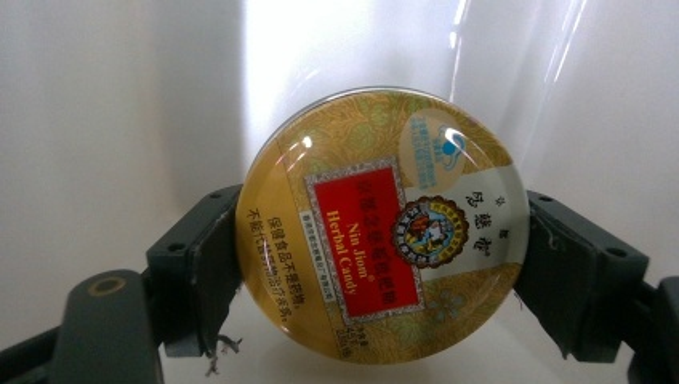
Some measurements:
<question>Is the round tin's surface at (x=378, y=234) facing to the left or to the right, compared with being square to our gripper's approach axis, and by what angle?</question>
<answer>0°.</answer>
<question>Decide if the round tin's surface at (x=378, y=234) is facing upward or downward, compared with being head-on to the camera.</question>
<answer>Down.</answer>
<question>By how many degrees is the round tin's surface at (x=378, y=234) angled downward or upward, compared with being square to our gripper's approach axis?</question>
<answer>Up by 4°.</answer>
